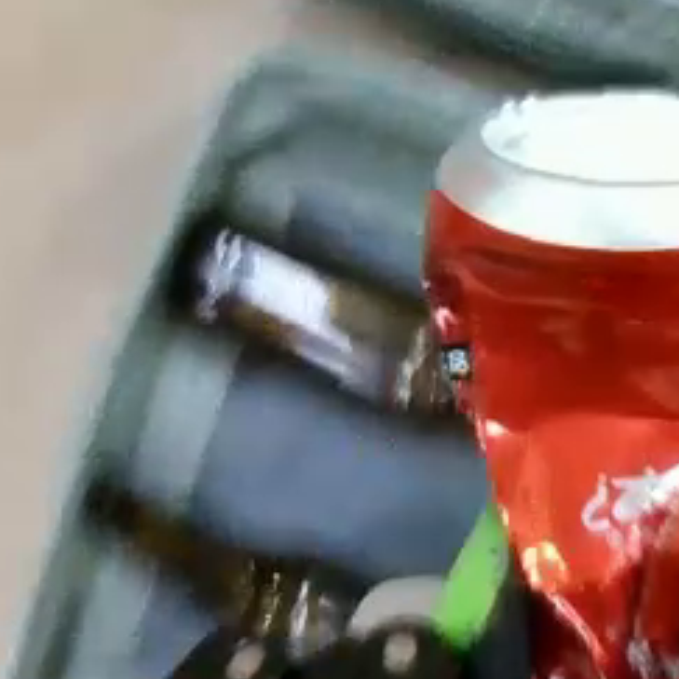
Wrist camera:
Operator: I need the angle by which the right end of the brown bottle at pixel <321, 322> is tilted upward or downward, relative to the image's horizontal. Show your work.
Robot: Ends: right <460, 390>; left <182, 253>
Result: 26° downward
